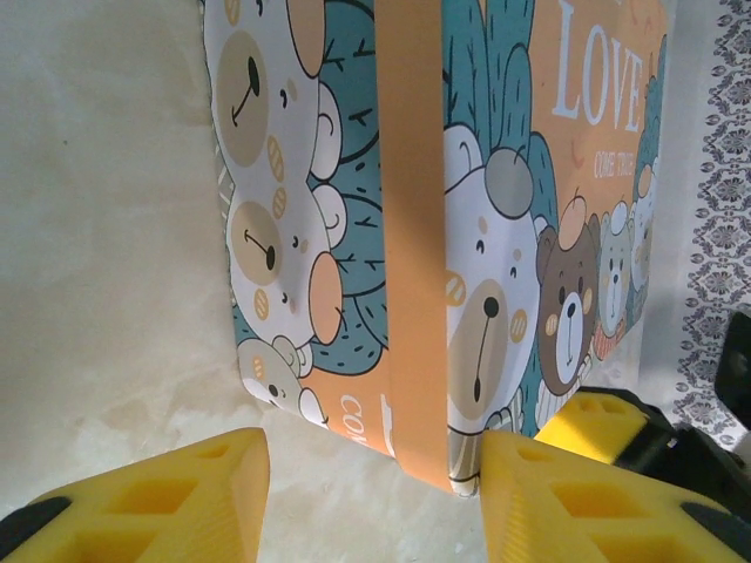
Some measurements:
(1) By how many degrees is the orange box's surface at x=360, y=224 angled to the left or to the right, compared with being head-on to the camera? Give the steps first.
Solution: Normal (right, down, forward): x=-0.66, y=0.18, z=-0.73
Result: left by 43°
